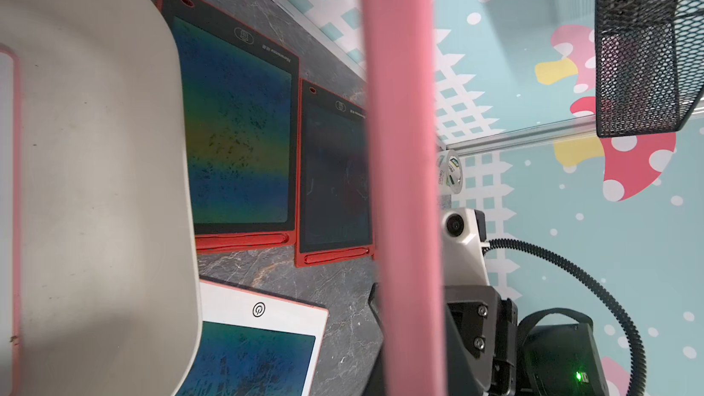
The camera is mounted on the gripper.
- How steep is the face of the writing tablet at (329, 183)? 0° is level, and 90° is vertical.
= 1 deg
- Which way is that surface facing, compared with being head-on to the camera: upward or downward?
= up
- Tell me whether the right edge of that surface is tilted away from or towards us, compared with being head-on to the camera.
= away
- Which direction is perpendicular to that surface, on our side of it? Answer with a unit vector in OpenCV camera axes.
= x=0.77, y=-0.09, z=-0.63
